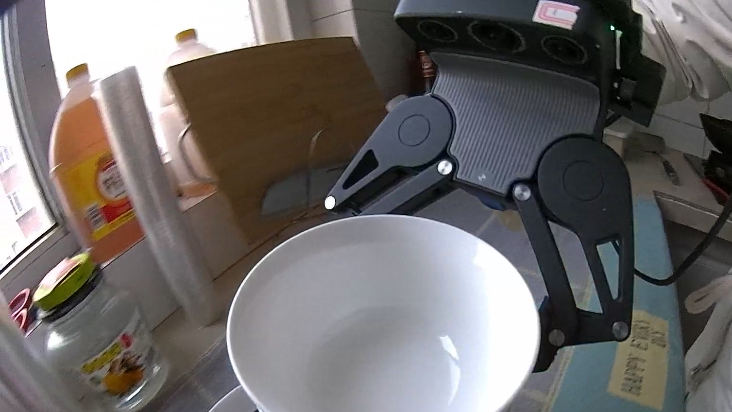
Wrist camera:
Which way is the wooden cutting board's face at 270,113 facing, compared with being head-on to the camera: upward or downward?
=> up
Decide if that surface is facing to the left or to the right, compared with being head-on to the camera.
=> right
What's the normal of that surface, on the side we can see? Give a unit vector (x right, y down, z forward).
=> [0.68, -0.19, -0.71]
